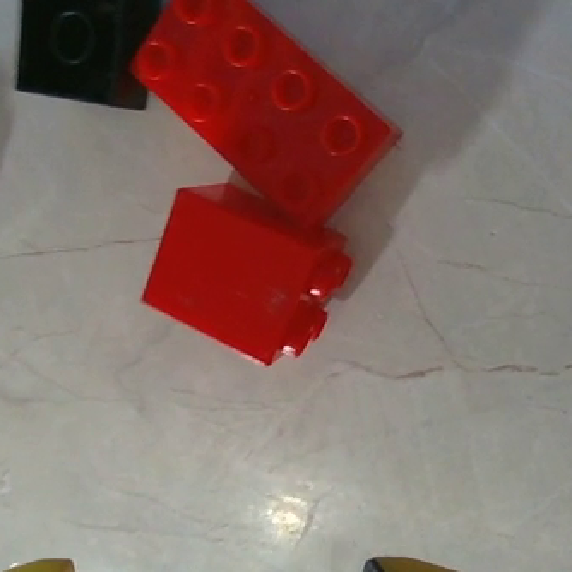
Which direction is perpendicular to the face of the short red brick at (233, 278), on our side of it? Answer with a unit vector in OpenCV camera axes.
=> [-0.27, 0.17, -0.95]
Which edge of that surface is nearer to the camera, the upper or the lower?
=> The upper edge
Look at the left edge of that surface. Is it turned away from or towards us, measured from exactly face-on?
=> Away from us
